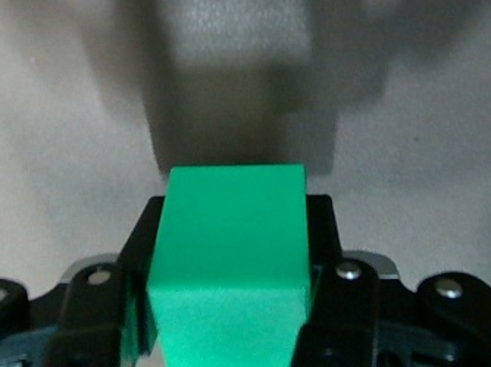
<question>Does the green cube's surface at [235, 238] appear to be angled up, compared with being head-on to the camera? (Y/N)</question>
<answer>Y</answer>
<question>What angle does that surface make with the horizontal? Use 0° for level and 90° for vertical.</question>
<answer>83°.</answer>
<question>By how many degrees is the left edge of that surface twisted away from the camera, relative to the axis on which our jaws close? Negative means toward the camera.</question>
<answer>0</answer>
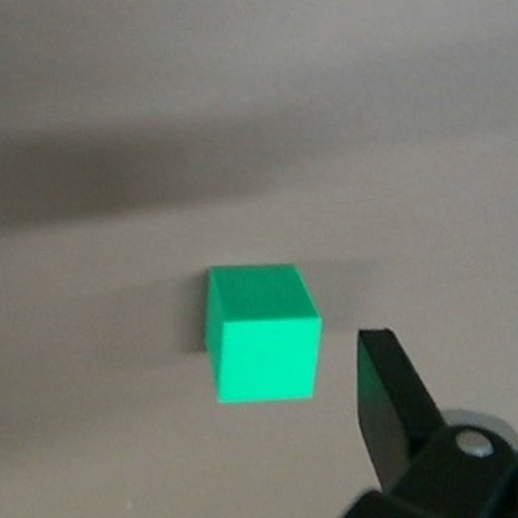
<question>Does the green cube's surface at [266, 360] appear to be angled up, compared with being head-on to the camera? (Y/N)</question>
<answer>N</answer>
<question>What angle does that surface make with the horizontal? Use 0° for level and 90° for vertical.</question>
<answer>4°.</answer>
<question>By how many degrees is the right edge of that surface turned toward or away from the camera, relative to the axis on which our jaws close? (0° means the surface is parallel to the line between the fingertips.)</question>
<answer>Away from the camera by 3°.</answer>
